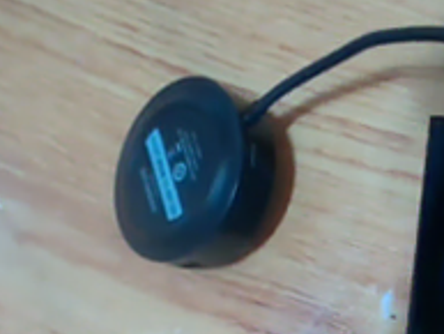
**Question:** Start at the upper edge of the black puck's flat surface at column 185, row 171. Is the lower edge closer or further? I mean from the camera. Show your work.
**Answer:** Normal (right, down, forward): x=-0.64, y=-0.21, z=-0.74
Result: Closer

